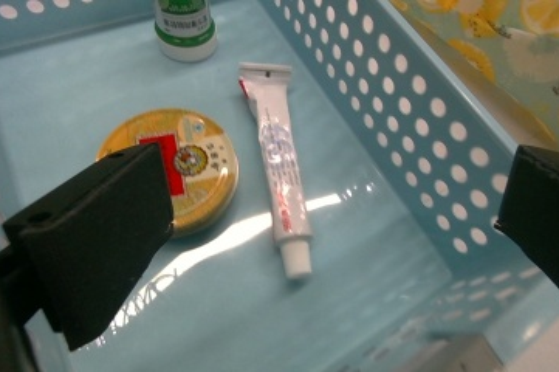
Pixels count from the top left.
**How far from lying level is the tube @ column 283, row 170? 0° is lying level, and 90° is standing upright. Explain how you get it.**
Ends: upper column 264, row 59; lower column 301, row 277
Axis, lower to upper (right, down, forward): (-0.14, -0.88, 0.45)
Up: (0.05, -0.43, -0.90)
Result: 2°

